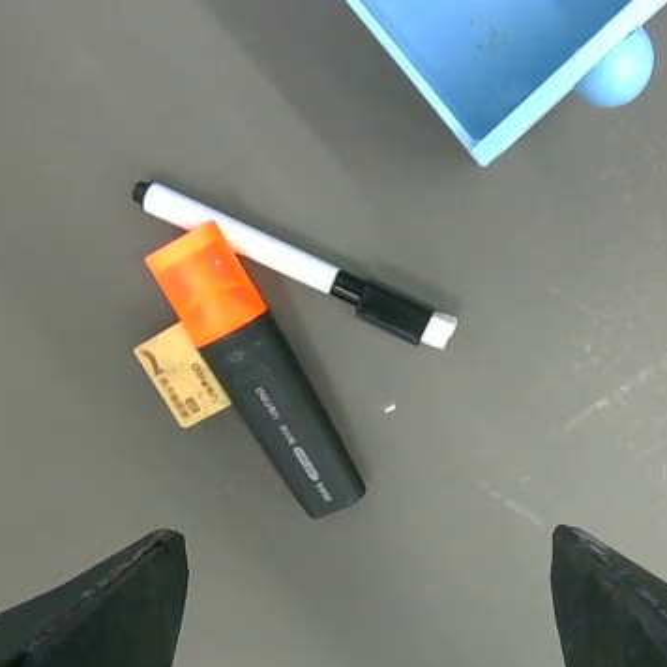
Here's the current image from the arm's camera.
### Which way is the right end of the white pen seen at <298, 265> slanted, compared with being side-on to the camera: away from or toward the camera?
toward the camera

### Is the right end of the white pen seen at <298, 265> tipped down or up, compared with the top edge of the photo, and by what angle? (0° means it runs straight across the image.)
26 deg down

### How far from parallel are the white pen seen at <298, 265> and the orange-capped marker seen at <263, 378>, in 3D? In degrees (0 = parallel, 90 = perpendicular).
38 deg

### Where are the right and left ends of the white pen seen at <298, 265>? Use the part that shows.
<449, 340> and <135, 184>

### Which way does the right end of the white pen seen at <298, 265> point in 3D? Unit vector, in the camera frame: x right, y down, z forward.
x=0.89, y=0.44, z=-0.11

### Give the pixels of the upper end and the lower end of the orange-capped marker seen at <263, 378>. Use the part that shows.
<176, 240> and <344, 508>

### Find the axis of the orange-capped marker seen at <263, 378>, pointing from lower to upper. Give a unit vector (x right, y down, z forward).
x=-0.49, y=-0.85, z=-0.18

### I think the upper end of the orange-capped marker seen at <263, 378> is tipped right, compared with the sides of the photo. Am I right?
no

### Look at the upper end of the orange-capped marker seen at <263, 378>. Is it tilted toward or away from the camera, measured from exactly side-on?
toward the camera

